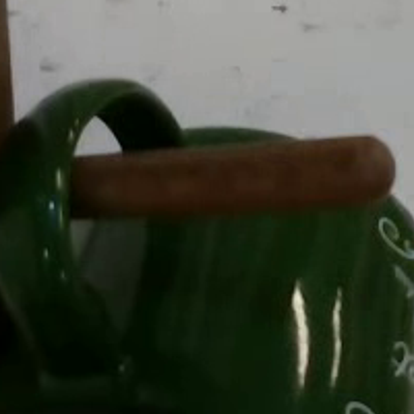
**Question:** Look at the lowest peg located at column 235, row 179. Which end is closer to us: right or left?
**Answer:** right

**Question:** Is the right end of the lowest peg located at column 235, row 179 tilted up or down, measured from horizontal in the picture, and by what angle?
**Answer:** 5 degrees up

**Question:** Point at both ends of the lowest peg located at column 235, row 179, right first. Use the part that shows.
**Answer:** column 394, row 165 and column 71, row 194

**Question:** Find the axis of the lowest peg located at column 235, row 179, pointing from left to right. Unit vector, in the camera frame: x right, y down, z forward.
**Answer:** (0.85, -0.07, -0.53)

